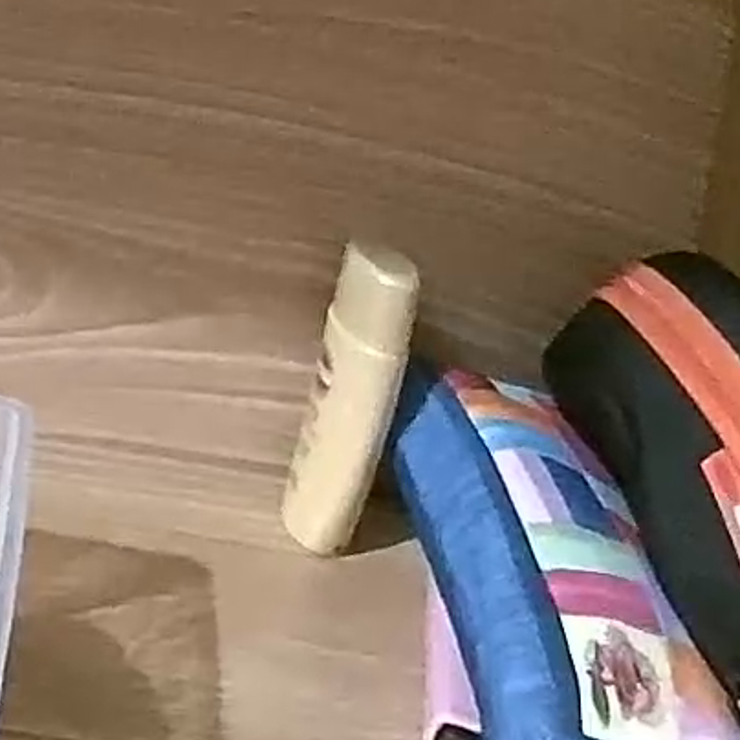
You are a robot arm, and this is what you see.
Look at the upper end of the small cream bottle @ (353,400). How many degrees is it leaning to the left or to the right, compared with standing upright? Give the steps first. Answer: Ends: upper (387,249); lower (309,549)
Axis, lower to upper (right, down, forward): [0.27, -0.89, -0.37]
Up: [0.28, -0.89, -0.36]
Result: 0 deg
